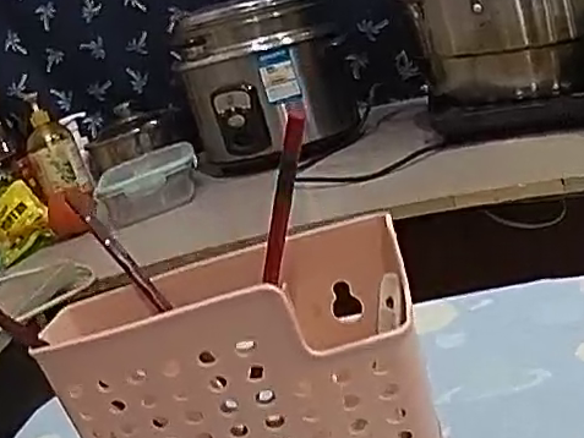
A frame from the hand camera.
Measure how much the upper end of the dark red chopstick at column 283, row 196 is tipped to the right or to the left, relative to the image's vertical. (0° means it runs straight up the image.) Right by 9 deg.
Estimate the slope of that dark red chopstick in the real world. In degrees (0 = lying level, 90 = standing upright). 63 deg.
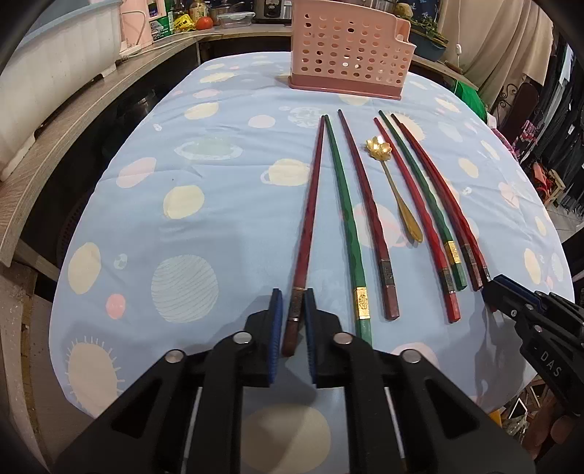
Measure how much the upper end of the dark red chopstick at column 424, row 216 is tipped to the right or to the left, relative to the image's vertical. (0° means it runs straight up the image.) Left by 21 deg.
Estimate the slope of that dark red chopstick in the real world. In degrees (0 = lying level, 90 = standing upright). 1 deg.
